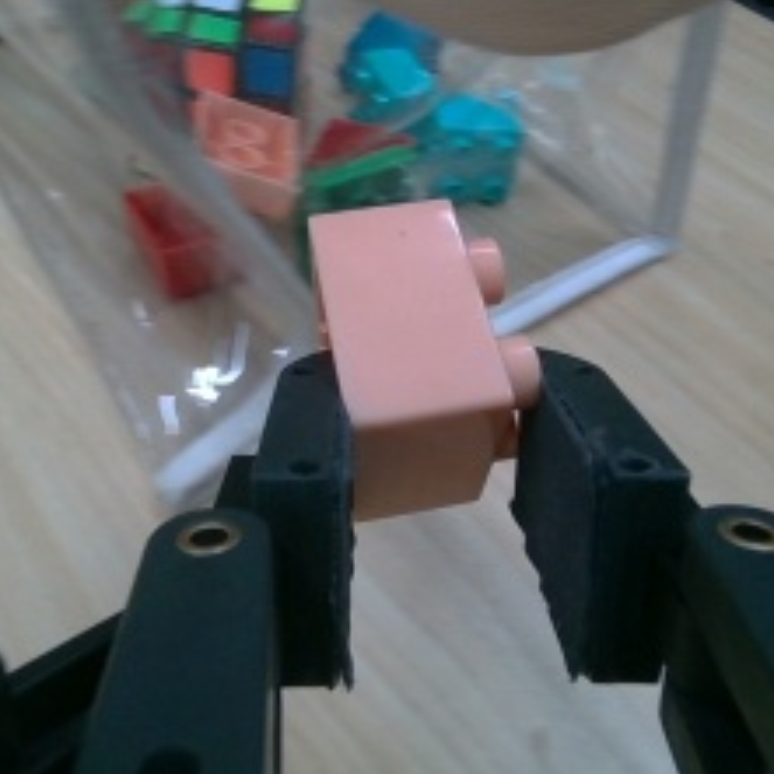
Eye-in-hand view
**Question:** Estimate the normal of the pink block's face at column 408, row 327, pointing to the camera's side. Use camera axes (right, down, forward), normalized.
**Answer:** x=0.00, y=-0.44, z=-0.90

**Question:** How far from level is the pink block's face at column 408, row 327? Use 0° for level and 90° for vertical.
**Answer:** 13°

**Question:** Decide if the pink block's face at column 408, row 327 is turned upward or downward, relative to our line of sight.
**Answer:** Up

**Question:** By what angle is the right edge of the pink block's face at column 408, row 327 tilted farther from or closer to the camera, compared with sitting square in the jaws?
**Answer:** 1° closer

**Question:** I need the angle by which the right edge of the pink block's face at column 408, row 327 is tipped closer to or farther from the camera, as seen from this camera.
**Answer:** 2° farther

